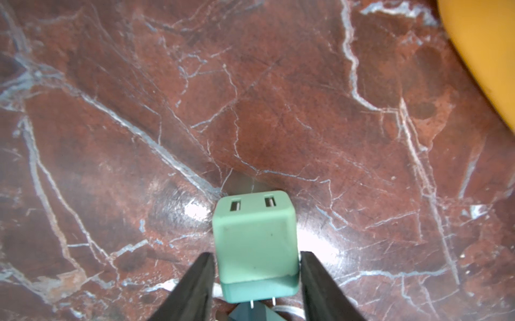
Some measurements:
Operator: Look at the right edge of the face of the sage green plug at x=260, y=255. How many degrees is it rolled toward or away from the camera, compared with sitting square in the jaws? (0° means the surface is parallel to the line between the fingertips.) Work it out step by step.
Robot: Normal (right, down, forward): x=0.05, y=0.16, z=-0.99
Line between the fingertips: x=1.00, y=0.00, z=0.01
Result: away from the camera by 2°
